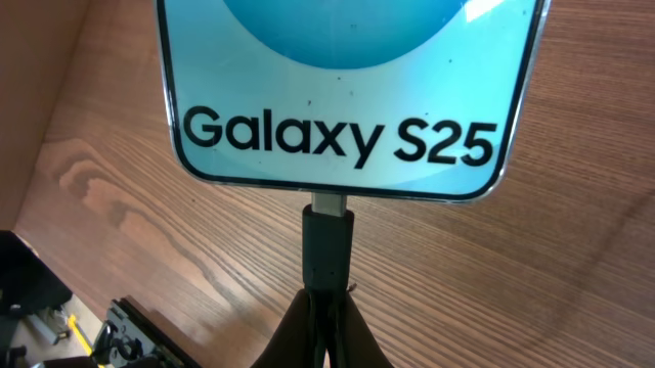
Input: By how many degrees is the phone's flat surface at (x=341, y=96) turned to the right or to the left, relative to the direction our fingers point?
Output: left by 7 degrees
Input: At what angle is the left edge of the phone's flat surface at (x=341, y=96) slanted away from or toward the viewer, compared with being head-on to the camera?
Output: away by 4 degrees
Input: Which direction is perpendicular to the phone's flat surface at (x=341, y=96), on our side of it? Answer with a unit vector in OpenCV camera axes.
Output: (-0.12, 0.34, -0.93)
